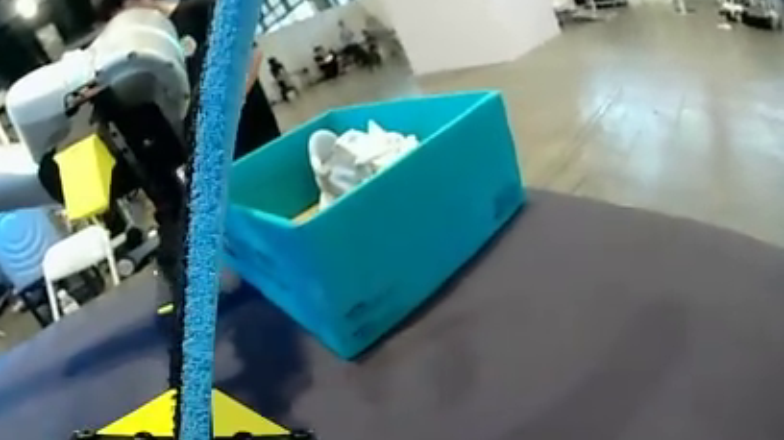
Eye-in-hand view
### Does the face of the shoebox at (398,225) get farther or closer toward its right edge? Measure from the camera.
farther

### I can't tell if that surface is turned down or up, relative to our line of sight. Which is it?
down

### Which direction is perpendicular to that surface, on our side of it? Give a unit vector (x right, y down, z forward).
x=0.66, y=0.16, z=-0.73

